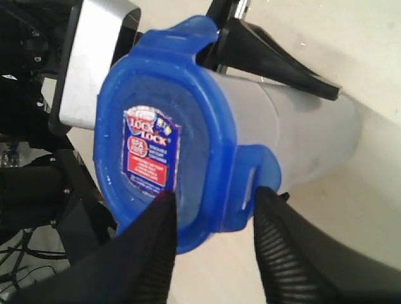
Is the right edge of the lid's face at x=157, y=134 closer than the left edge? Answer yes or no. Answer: Yes
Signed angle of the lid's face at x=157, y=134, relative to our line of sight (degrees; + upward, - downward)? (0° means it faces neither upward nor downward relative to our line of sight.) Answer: -8
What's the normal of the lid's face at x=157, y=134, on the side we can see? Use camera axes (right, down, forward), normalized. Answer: x=-0.69, y=0.13, z=-0.71
